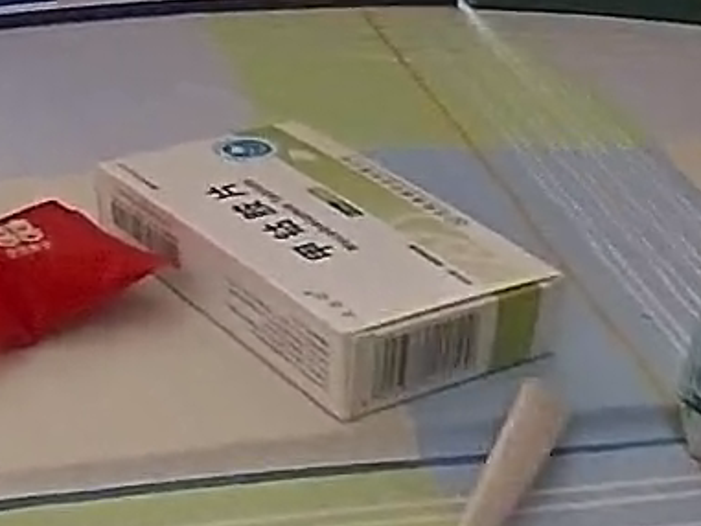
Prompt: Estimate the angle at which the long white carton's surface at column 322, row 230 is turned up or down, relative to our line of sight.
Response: 64° up.

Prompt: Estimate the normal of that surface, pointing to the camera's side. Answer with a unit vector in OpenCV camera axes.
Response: x=0.07, y=-0.88, z=-0.46

